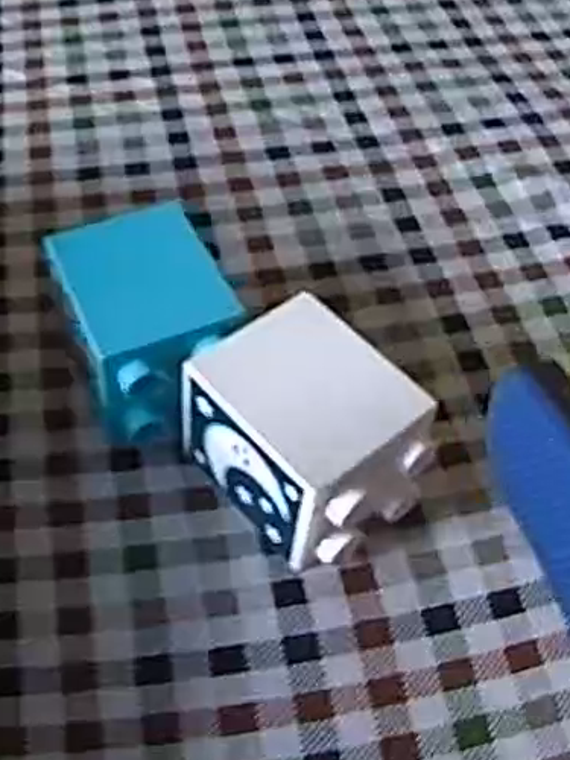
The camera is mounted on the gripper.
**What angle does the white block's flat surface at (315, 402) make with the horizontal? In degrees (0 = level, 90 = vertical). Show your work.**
Normal (right, down, forward): x=0.07, y=-0.61, z=-0.79
Up: x=0.06, y=-0.61, z=-0.79
Result: 1 degree

